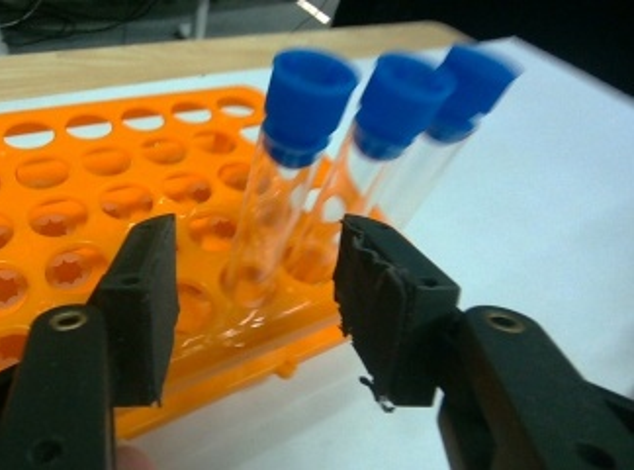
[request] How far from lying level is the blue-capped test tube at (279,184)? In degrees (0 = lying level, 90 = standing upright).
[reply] 87°
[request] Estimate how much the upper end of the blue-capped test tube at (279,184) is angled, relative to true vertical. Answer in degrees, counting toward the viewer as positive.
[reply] 2
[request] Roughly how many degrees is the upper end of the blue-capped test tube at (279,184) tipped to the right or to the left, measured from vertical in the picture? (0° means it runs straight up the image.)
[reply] 17° to the right
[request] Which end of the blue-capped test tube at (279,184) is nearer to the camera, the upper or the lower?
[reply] the upper end
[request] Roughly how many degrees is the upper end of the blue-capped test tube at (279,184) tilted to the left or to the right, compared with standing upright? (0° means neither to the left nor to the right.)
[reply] 2° to the left
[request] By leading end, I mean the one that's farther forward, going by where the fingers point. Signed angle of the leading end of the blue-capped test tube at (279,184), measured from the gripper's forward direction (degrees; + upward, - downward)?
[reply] -58
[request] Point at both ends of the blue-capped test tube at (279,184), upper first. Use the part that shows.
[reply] (320,51) and (241,306)
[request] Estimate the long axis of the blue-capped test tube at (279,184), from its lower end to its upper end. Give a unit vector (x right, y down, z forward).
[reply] [0.29, -0.64, -0.72]
